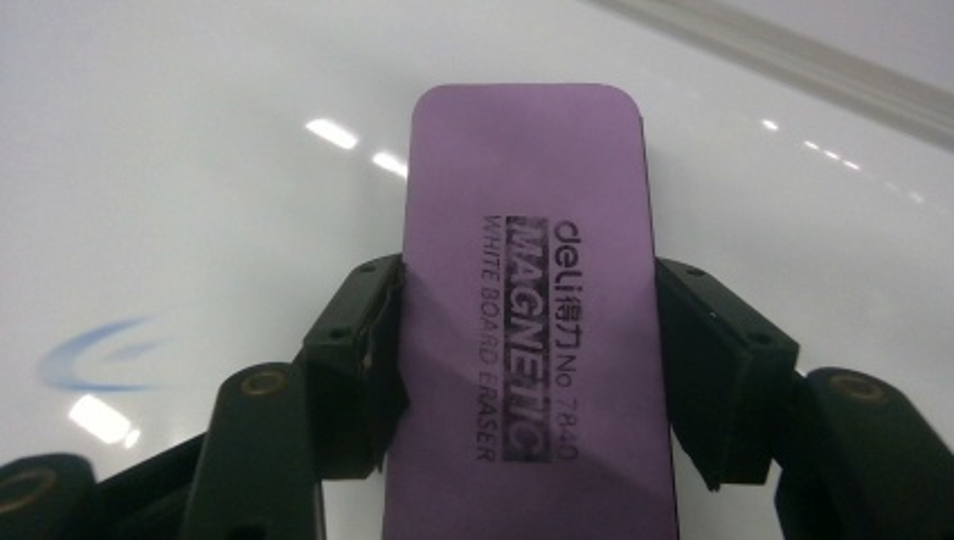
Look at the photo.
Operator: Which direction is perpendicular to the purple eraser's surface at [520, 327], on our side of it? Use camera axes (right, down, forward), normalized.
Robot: [-0.04, -0.25, -0.97]
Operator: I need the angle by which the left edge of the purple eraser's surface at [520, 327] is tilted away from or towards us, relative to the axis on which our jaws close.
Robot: Away by 3 deg.
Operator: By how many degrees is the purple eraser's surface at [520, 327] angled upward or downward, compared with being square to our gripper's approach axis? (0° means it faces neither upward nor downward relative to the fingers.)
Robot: Up by 32 deg.
